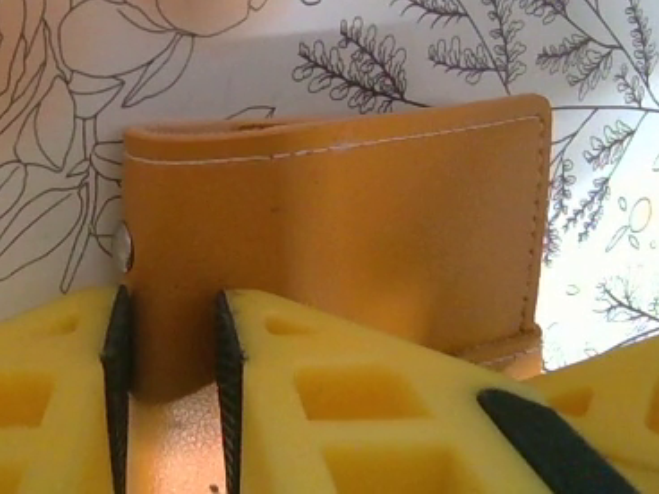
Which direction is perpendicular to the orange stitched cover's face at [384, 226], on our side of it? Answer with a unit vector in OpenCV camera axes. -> (0.60, 0.36, -0.72)
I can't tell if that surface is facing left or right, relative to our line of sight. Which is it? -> right
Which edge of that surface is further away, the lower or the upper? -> lower
